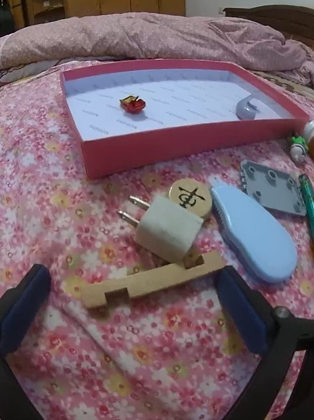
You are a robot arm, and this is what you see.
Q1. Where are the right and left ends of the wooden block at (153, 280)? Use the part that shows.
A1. (224, 261) and (80, 293)

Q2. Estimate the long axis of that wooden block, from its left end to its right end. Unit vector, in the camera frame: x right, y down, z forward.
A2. [0.96, -0.17, 0.22]

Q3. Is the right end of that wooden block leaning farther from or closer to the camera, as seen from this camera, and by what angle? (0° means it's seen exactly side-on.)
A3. farther by 9°

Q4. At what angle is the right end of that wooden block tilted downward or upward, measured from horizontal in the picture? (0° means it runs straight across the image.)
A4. up by 13°

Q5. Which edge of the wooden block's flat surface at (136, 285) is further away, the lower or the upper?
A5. upper

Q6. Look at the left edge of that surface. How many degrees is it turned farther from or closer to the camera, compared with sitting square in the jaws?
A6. 0°

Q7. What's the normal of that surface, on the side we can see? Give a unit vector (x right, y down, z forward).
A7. [0.11, -0.50, -0.86]

